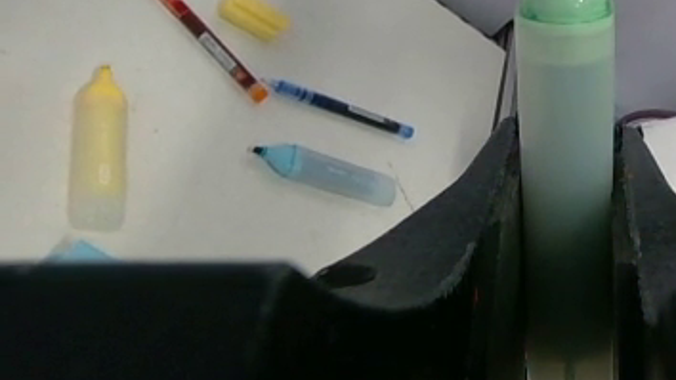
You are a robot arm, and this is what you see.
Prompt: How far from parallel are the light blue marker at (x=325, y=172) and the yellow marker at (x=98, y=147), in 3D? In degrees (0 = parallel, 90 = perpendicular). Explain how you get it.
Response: Ends: left (x=251, y=149); right (x=396, y=194)
Axis, right to left (right, down, forward): [-0.87, -0.29, -0.40]
Other ends: upper (x=99, y=65); lower (x=97, y=231)
Other axis, lower to upper: [-0.15, -0.92, 0.37]
Result: 75°.

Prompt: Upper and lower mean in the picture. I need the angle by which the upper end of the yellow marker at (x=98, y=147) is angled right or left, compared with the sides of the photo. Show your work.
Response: Ends: upper (x=99, y=65); lower (x=97, y=231)
Result: 1° right.

